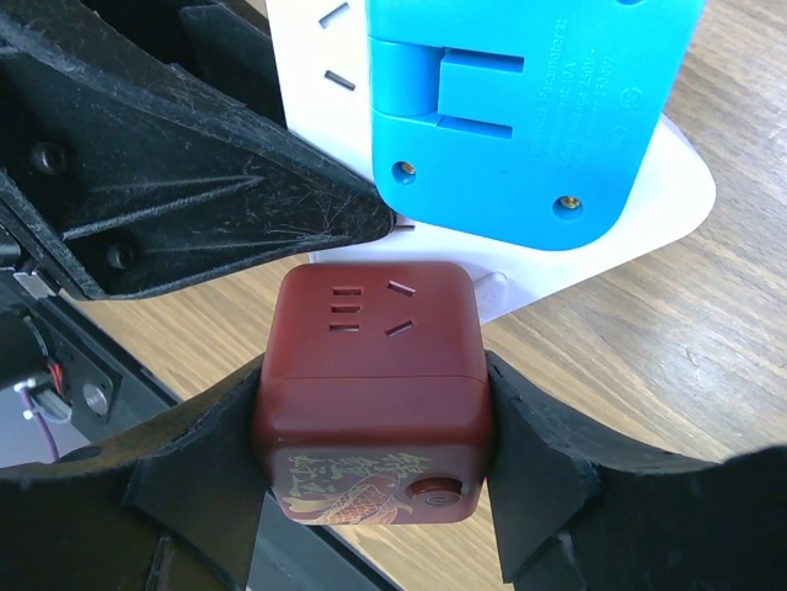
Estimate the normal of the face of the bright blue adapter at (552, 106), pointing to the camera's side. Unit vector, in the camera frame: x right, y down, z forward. [-0.36, 0.67, -0.65]
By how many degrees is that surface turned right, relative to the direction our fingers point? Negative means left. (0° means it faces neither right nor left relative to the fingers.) -21
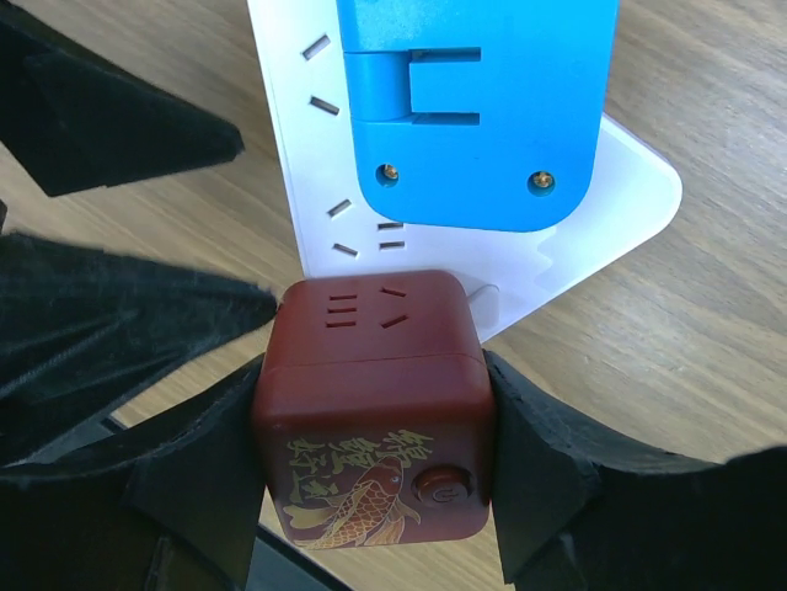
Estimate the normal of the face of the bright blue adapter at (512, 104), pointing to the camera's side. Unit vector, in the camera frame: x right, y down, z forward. [-0.31, 0.58, -0.75]
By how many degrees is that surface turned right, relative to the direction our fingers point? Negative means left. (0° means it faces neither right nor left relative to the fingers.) -19
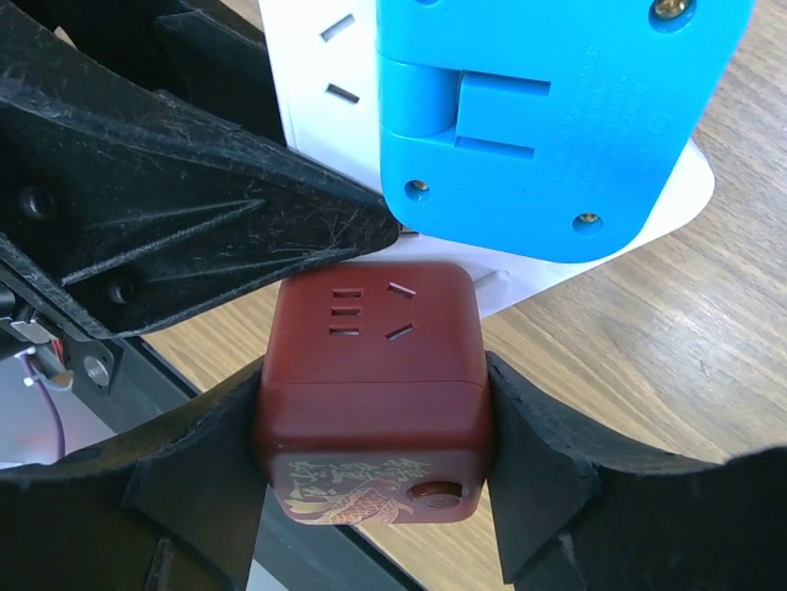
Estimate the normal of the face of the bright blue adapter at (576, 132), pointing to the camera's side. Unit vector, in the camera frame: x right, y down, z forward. [-0.25, 0.75, -0.61]
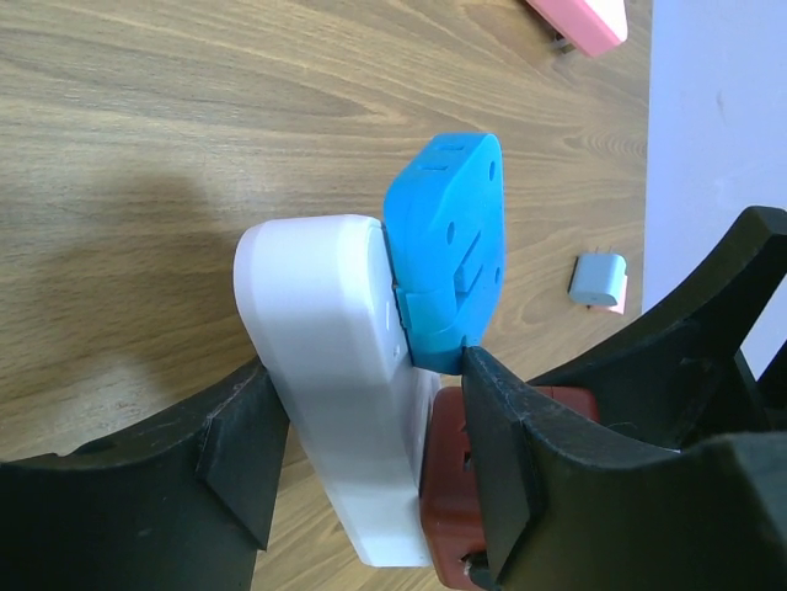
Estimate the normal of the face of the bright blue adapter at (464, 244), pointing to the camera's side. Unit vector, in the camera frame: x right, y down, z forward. [0.86, 0.11, -0.49]
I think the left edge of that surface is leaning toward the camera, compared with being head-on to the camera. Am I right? Yep
